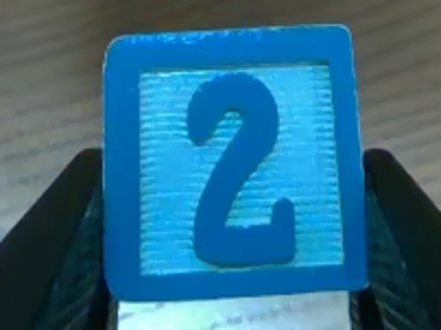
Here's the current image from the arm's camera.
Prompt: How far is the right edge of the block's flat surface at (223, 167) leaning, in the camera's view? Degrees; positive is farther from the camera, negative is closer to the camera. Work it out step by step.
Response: Normal (right, down, forward): x=0.04, y=0.06, z=-1.00
Result: 3

